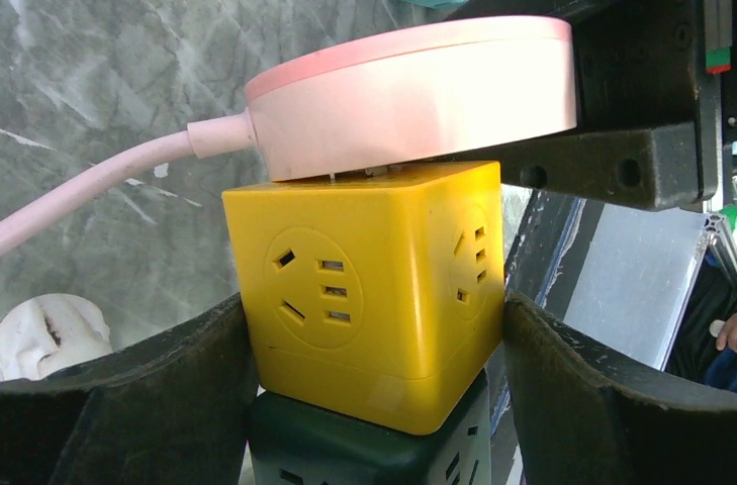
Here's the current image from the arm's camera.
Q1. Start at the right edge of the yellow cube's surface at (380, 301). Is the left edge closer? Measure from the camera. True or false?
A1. false

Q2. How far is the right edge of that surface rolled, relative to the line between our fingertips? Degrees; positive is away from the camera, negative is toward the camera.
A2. -25

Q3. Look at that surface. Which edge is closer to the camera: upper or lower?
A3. upper

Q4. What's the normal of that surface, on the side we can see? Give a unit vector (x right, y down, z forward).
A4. [-0.50, 0.25, -0.83]

